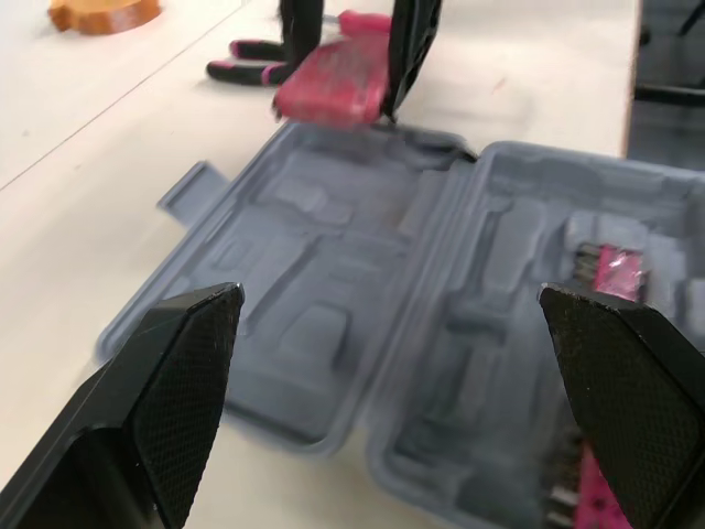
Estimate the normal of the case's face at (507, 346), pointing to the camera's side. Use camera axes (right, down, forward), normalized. x=-0.11, y=-0.62, z=-0.78
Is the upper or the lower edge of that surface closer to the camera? lower
